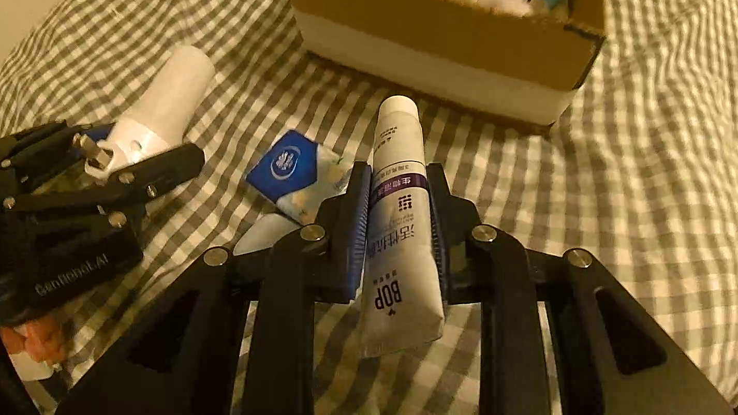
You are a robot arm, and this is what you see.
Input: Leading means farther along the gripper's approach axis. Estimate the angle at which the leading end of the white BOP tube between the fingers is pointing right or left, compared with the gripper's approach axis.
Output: 0°.
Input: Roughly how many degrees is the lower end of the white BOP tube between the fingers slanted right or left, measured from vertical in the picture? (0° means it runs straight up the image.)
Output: 0°.
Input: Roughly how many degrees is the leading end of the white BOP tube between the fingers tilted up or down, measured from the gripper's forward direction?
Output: Up by 18°.
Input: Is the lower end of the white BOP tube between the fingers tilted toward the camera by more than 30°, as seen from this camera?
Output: Yes.
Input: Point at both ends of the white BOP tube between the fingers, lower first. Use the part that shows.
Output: (x=401, y=358) and (x=400, y=95)
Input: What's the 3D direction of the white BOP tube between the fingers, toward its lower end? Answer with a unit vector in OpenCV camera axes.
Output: x=-0.07, y=0.80, z=-0.59
